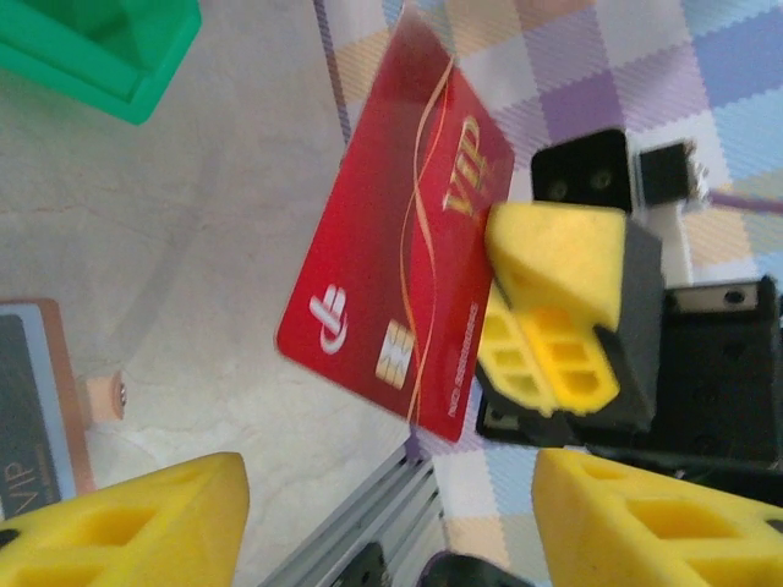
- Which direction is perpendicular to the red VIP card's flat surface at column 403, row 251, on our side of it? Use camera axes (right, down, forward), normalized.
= x=0.75, y=-0.08, z=-0.66
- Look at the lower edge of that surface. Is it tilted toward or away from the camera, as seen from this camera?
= Toward.
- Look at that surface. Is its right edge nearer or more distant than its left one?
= More distant.
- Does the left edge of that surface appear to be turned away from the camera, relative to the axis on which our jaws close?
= No.
